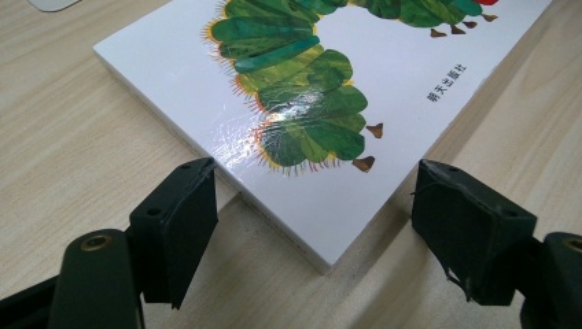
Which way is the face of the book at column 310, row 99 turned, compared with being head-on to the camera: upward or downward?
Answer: Upward
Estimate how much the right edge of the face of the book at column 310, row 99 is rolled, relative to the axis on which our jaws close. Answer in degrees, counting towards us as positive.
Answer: -2
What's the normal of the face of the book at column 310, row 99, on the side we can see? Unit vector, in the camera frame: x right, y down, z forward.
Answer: [0.03, -0.45, -0.89]
